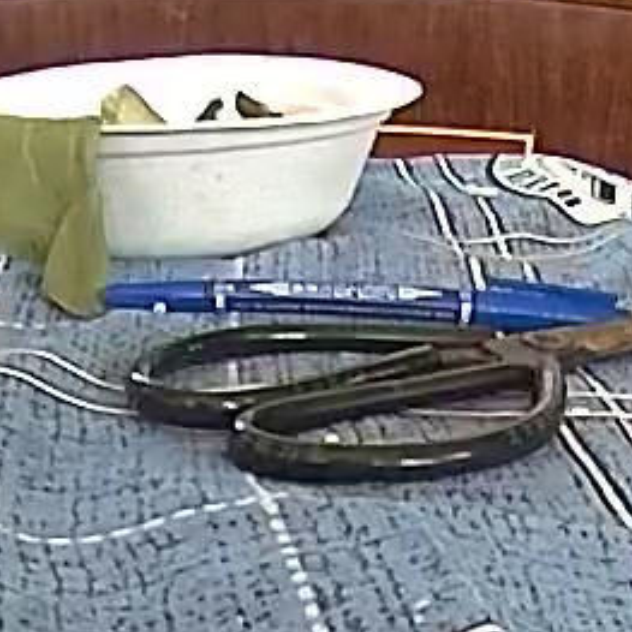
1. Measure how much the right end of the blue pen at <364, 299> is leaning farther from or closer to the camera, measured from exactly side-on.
8 degrees farther
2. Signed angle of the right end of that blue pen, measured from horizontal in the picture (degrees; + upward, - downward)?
-2
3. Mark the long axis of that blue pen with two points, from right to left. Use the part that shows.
<625, 318> and <102, 301>
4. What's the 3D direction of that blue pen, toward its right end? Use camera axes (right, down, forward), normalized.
[0.99, 0.02, 0.10]
